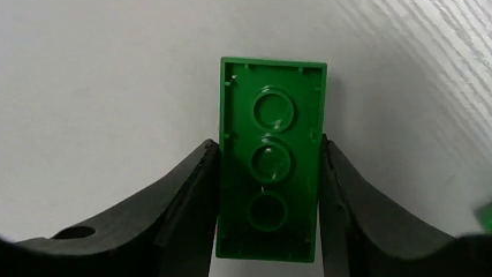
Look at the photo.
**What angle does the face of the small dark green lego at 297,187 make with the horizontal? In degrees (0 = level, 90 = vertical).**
11 degrees.

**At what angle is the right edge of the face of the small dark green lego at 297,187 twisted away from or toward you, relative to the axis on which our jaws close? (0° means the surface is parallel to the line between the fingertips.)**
2 degrees toward.

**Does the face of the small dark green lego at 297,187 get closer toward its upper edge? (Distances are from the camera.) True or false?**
True.

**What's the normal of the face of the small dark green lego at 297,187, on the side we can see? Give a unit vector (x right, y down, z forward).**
(-0.14, 0.17, -0.98)

